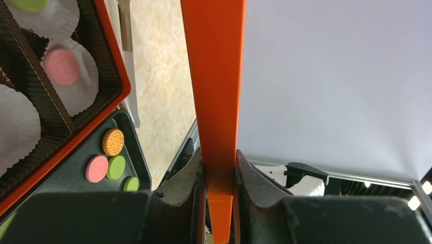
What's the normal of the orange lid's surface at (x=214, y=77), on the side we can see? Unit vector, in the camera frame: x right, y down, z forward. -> [-0.06, 0.71, -0.70]
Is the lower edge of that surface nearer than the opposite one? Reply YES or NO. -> NO
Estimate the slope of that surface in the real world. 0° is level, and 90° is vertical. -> 82°.
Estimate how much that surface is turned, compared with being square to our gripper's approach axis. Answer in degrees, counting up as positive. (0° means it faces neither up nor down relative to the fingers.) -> 4
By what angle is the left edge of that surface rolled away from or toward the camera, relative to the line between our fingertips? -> 3° away.
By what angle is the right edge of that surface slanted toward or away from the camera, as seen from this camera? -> 5° toward.
